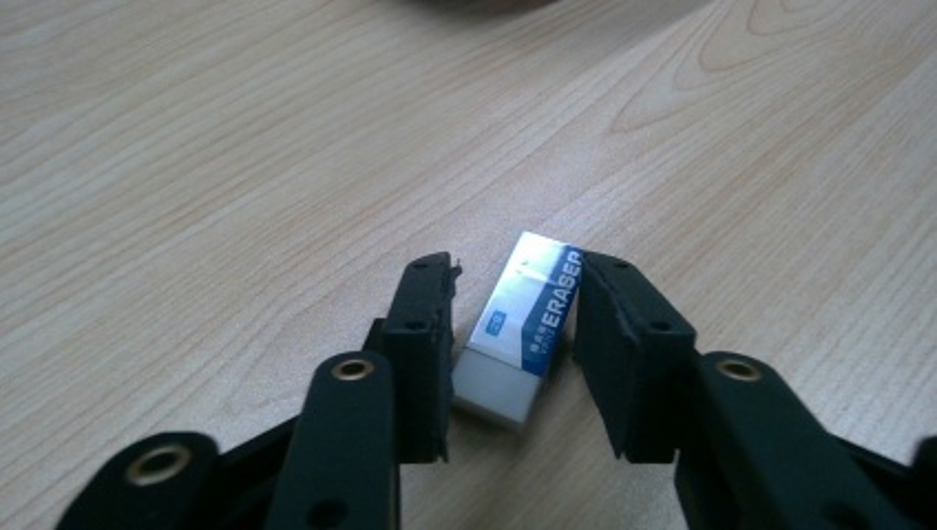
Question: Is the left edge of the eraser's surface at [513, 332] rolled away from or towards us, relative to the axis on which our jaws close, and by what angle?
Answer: 1° away from us

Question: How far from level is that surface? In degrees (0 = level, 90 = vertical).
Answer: 1°

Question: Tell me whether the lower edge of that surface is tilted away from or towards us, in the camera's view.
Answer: Towards us

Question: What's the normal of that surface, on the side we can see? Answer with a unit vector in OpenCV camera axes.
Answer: x=-0.01, y=-0.51, z=-0.86

